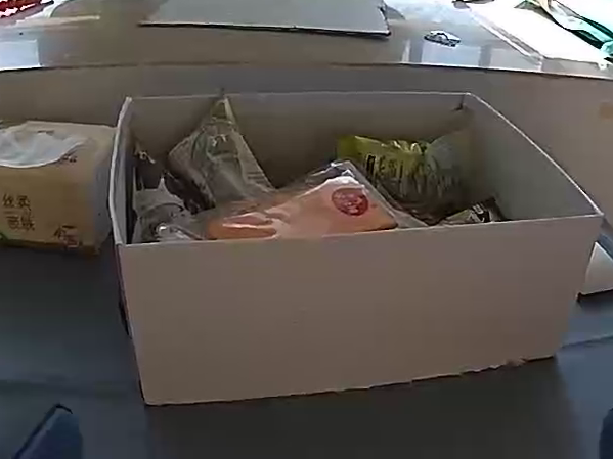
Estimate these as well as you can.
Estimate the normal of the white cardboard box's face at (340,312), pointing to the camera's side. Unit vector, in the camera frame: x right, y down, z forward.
x=0.17, y=0.55, z=-0.82
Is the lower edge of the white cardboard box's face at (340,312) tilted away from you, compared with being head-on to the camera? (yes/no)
yes
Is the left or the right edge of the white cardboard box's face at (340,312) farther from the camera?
the right edge
